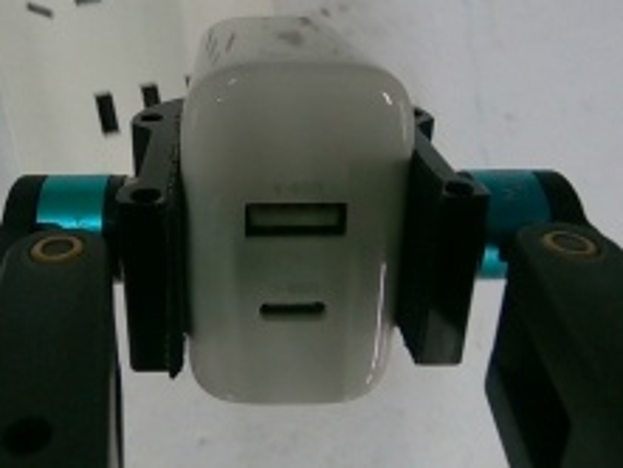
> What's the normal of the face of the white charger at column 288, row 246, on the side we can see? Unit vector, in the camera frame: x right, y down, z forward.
[0.17, 0.39, -0.90]
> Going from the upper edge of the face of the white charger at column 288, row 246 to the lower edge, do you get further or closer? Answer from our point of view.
further
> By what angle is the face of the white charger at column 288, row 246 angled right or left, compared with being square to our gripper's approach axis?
2 degrees right
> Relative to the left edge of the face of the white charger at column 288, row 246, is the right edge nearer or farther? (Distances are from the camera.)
farther
